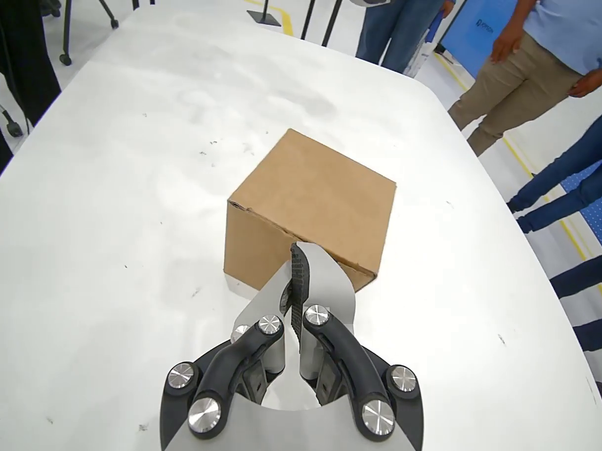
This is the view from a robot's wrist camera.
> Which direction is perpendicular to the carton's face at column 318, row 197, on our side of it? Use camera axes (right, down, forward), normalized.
[0.26, -0.55, -0.80]
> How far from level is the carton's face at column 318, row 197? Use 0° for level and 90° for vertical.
2°.
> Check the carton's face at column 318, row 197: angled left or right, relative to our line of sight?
Right.
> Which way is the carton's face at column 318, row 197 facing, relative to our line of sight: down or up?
Up.
